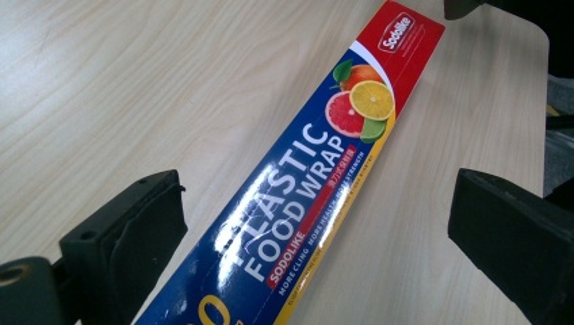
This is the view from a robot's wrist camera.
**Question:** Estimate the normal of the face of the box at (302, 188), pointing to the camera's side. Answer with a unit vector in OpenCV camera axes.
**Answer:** [0.11, -0.43, -0.90]

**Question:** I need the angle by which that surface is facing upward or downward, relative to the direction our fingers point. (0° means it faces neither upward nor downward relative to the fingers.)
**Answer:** 43° upward

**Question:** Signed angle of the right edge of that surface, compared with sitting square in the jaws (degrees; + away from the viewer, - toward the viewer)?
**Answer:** 6

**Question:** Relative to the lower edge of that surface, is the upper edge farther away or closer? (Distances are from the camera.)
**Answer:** Farther away

